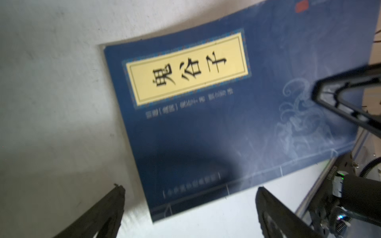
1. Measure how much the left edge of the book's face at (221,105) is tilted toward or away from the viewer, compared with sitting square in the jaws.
toward by 3°
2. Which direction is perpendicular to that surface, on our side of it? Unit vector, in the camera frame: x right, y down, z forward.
[0.07, 0.10, -0.99]
